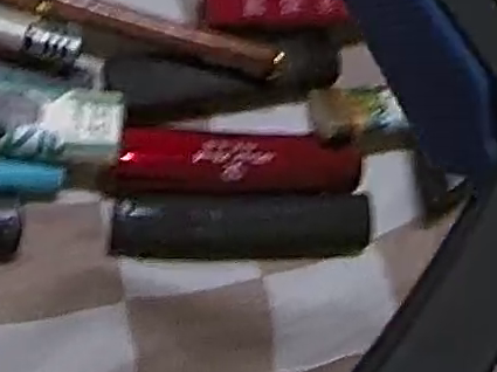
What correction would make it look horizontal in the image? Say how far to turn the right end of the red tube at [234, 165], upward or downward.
turn it 2 degrees up
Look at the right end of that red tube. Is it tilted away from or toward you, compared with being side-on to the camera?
away
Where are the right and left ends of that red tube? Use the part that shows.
[364, 163] and [103, 155]
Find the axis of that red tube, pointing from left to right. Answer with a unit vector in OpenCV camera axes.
(0.94, 0.06, 0.34)
